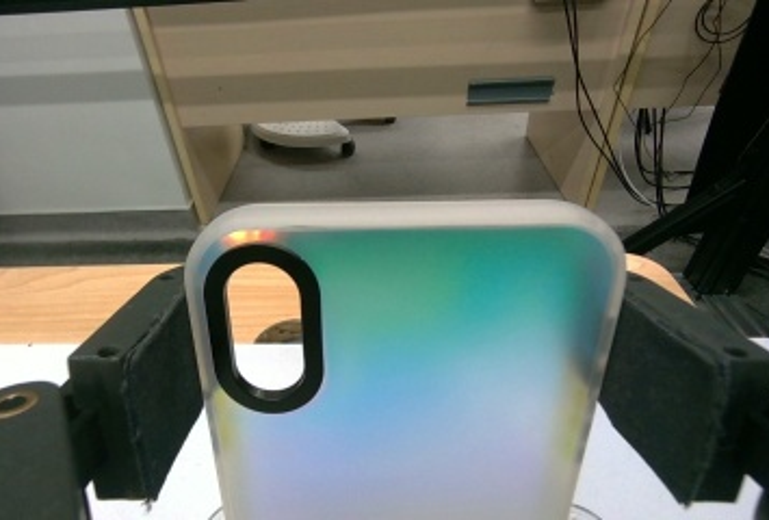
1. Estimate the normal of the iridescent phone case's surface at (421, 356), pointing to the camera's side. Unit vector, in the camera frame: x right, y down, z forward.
(0.08, 0.40, -0.91)
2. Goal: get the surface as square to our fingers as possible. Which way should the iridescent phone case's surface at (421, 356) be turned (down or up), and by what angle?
Turn it up by 6 deg
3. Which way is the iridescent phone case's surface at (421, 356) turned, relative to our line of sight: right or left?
Right
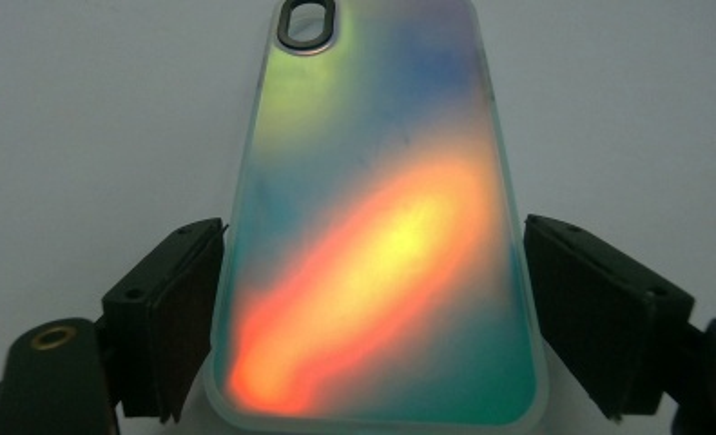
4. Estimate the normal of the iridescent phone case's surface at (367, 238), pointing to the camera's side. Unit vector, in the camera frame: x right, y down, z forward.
(0.05, -0.46, -0.88)
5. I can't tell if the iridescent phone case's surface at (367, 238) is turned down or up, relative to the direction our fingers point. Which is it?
Up
